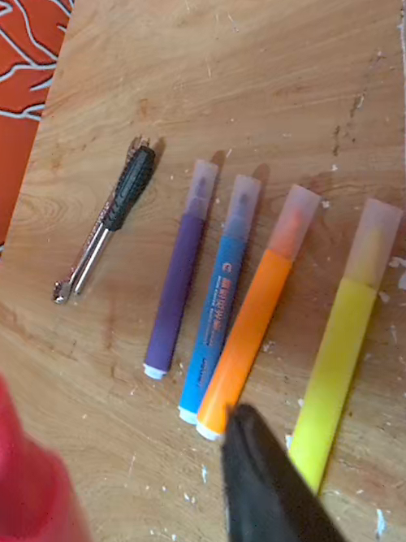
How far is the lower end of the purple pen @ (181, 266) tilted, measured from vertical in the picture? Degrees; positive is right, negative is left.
-14
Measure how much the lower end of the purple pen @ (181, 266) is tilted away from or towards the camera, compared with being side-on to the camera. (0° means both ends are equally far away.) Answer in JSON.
{"direction": "towards", "degrees": 2}
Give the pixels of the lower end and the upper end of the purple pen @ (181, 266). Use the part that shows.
(153, 378) and (208, 161)
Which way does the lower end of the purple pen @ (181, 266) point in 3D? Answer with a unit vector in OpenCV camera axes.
(-0.27, 0.96, -0.04)
